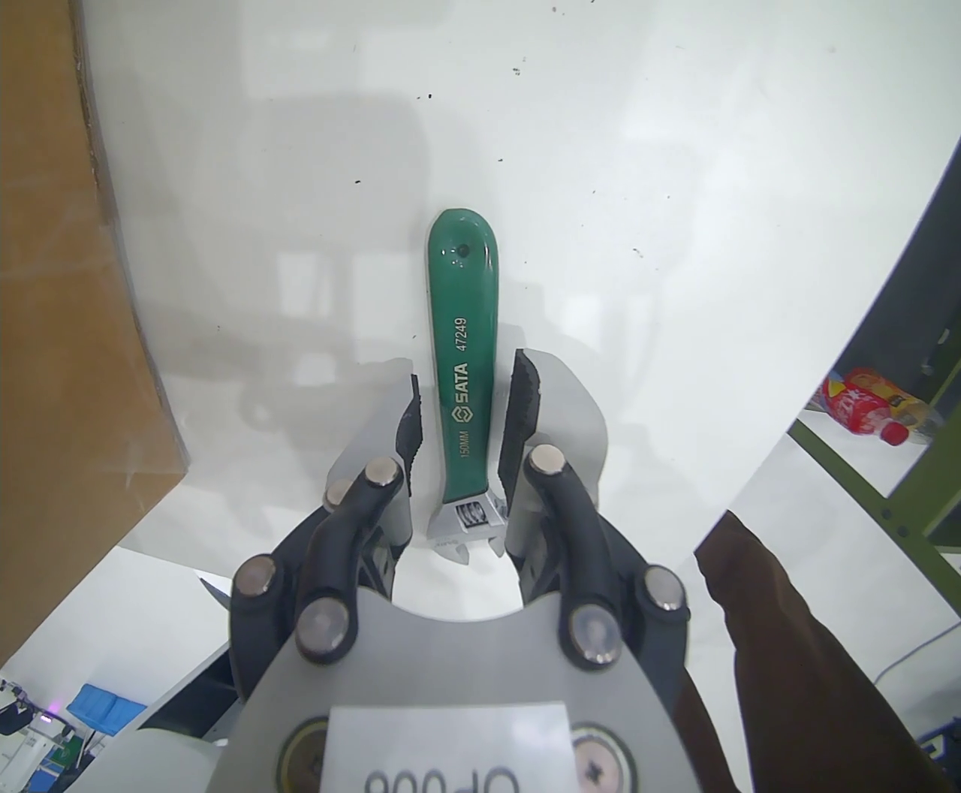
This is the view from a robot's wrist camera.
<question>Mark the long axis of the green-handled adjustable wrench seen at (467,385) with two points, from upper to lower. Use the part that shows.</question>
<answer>(463,209) and (470,563)</answer>
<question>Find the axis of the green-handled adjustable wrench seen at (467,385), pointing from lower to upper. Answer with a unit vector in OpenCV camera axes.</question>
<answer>(0.00, -0.86, -0.51)</answer>
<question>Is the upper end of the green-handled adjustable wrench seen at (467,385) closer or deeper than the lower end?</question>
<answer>Closer.</answer>
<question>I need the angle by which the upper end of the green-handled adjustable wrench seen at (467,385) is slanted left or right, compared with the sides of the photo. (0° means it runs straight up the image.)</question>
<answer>1° left.</answer>
